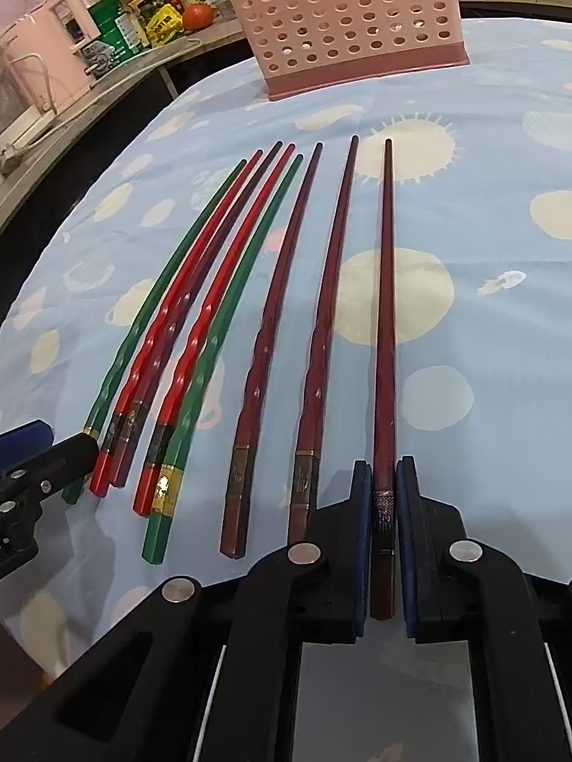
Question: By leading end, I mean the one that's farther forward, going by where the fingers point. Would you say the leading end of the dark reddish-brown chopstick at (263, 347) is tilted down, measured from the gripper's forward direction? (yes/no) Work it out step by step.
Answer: Ends: upper (320, 142); lower (230, 557)
Axis, lower to upper (right, down, forward): x=0.15, y=-0.89, z=0.43
Fingers: x=0.23, y=-0.27, z=0.93
Result: no

